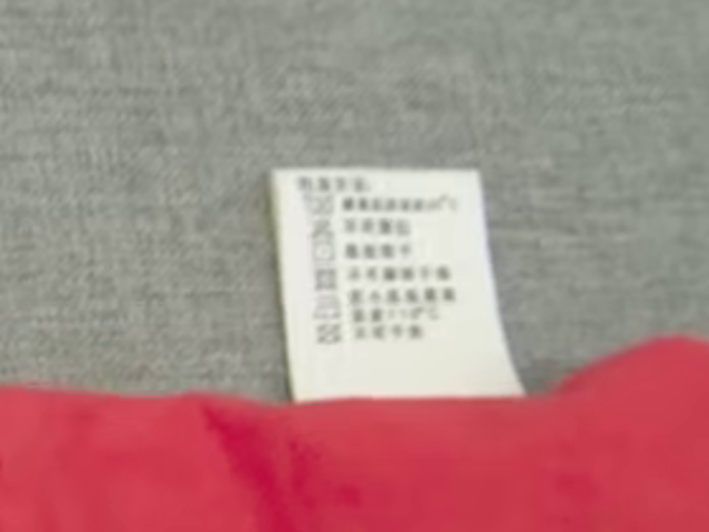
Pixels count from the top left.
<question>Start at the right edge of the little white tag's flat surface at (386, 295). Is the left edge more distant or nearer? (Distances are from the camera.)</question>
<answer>Nearer</answer>
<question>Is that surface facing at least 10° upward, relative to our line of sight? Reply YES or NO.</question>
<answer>YES</answer>
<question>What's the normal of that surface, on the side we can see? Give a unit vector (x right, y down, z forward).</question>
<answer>(0.46, -0.41, -0.79)</answer>
